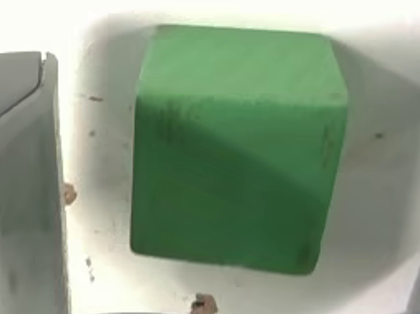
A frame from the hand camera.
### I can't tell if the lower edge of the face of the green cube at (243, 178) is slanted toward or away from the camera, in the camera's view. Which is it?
Away

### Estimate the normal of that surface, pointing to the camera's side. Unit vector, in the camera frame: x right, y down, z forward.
x=-0.05, y=0.47, z=-0.88

